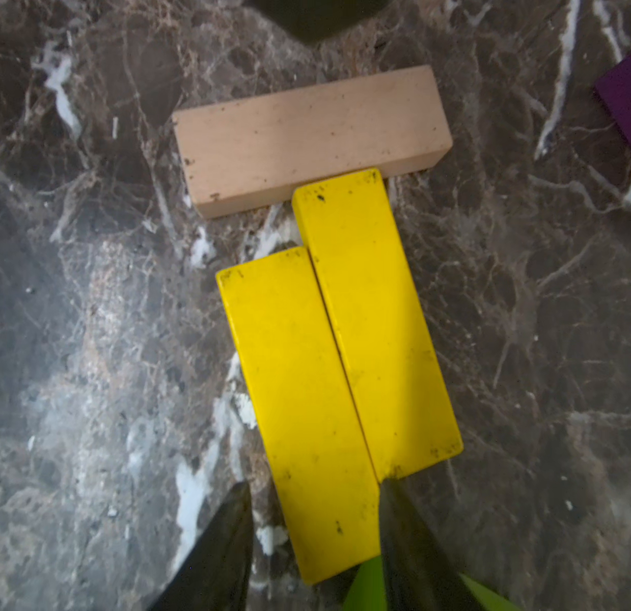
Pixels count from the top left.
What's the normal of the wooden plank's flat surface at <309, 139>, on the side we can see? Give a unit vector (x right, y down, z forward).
(0.13, -0.09, -0.99)
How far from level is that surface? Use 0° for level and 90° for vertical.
0 degrees.
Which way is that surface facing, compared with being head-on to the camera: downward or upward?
Upward.
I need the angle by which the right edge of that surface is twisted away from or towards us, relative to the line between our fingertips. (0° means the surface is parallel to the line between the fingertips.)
Away from us by 8 degrees.
